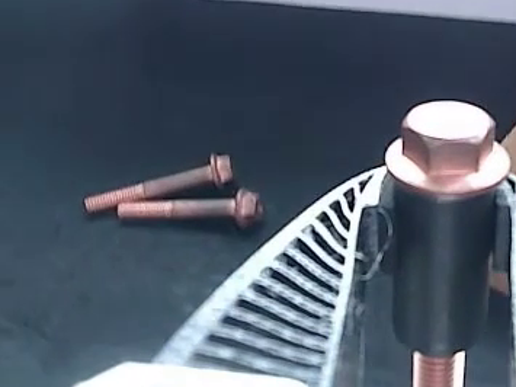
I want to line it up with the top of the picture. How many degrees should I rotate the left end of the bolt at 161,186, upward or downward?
turn it up by 14°

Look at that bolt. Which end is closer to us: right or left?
right

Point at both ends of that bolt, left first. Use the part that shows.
84,206 and 232,168

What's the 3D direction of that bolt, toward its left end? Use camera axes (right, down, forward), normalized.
[-0.95, 0.23, 0.22]

